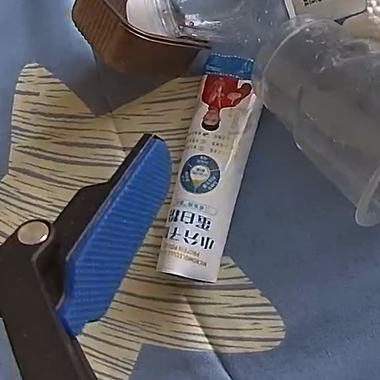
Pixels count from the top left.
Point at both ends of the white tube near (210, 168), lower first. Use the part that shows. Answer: (185, 279) and (239, 56)
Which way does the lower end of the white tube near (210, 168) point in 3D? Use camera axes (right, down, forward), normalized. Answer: [-0.25, 0.92, -0.30]
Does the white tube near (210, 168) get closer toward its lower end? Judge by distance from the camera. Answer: yes
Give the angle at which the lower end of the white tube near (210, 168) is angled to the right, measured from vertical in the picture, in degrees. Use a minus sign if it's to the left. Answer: -13
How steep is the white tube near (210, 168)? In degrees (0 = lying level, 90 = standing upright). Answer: 9 deg
